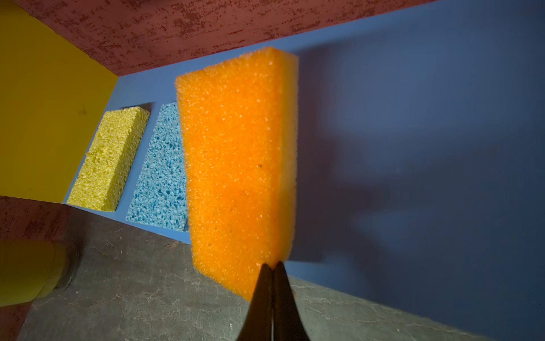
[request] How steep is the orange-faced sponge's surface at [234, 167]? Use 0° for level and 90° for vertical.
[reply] 25 degrees
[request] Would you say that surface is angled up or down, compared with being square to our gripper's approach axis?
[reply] up
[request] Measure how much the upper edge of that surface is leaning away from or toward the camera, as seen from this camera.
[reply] 6 degrees toward the camera
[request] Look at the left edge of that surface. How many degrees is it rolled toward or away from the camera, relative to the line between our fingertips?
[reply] 36 degrees away from the camera
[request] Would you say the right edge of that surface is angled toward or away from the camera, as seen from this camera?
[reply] toward the camera
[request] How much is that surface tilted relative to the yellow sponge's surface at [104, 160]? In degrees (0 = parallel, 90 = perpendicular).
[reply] 25 degrees
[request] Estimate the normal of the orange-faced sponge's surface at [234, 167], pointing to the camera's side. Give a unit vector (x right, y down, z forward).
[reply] [-0.56, 0.09, -0.82]
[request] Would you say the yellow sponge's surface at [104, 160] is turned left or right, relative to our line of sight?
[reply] left
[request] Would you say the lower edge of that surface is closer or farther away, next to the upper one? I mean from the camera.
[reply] closer
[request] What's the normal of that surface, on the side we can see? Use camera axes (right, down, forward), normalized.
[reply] [-0.37, -0.30, -0.88]
